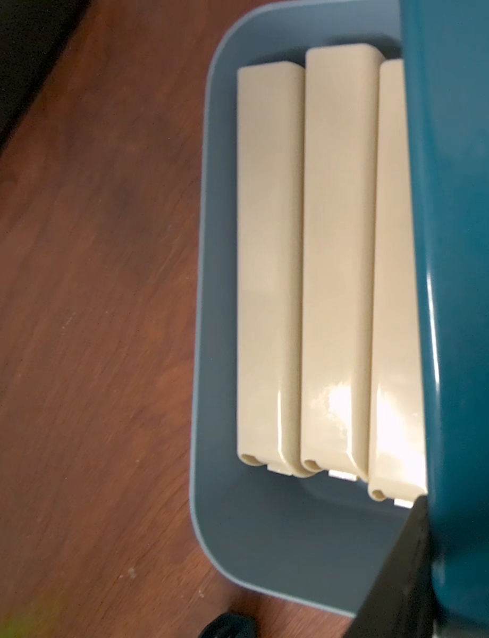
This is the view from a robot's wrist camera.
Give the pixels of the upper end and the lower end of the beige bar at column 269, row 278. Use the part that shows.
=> column 269, row 55 and column 269, row 483
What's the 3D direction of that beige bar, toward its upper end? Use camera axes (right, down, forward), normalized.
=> [-0.01, -1.00, -0.08]
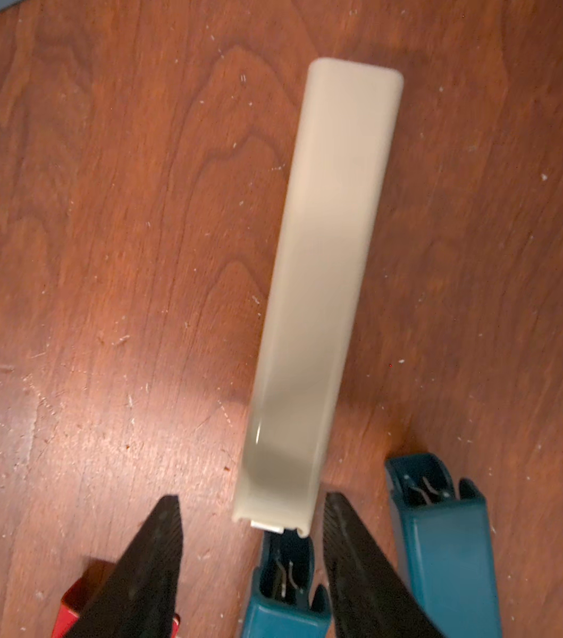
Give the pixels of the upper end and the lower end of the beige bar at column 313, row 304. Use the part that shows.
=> column 359, row 62 and column 269, row 530
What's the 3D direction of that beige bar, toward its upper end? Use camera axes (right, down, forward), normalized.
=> [0.19, -0.97, -0.13]
